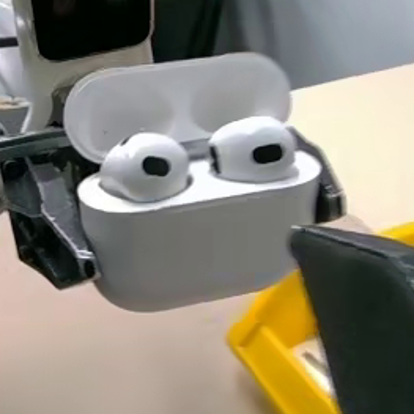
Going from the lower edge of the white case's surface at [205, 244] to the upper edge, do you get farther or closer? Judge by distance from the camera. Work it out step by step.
Normal (right, down, forward): [0.34, 0.44, -0.83]
Result: closer

